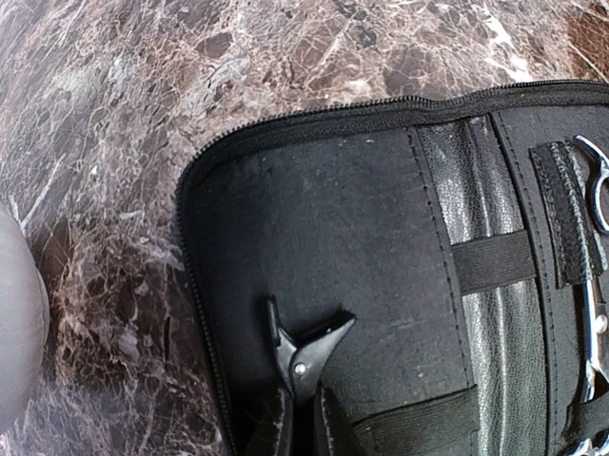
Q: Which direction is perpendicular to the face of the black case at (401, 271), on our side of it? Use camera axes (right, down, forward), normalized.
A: x=-0.08, y=-0.14, z=-0.99
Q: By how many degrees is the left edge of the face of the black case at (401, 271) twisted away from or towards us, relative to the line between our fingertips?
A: 5 degrees away.
